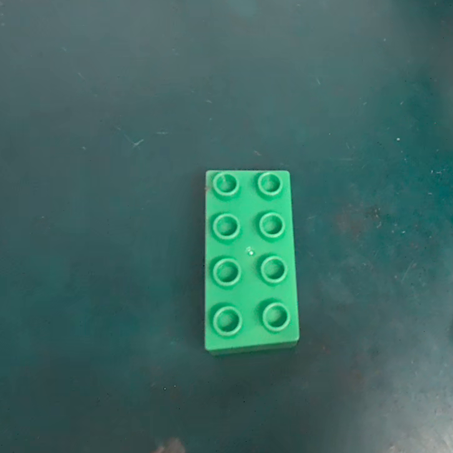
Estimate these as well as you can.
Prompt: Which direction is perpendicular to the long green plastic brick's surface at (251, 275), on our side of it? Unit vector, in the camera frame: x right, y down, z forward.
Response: x=-0.13, y=-0.37, z=-0.92

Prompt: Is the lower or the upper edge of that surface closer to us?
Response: the lower edge

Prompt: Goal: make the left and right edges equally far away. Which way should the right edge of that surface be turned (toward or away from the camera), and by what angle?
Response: turn it away from the camera by 5°

